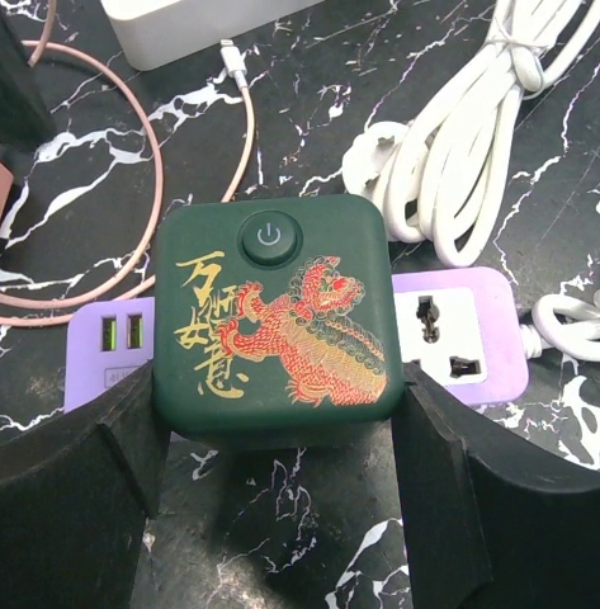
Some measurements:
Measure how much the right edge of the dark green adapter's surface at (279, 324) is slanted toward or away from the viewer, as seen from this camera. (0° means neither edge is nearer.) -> 4° toward
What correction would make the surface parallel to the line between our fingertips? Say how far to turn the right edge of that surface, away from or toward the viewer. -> Turn it 1° away from the viewer
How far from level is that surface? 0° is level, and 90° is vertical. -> 2°
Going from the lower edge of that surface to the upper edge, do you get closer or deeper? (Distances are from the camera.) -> Deeper
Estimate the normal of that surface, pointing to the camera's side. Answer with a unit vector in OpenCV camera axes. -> x=-0.03, y=-0.33, z=-0.94
